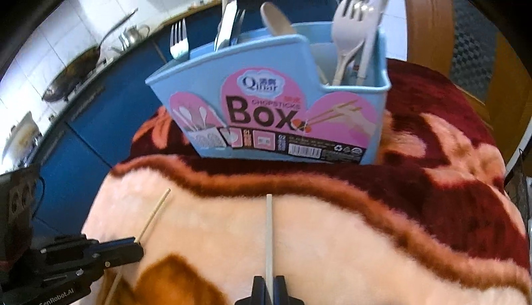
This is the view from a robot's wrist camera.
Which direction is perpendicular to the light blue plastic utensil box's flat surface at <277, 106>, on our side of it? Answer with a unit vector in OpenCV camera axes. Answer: x=-0.26, y=0.70, z=-0.66
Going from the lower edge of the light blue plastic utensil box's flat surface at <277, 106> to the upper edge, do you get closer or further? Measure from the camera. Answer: closer
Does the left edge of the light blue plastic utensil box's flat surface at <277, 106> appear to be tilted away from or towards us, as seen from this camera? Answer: away
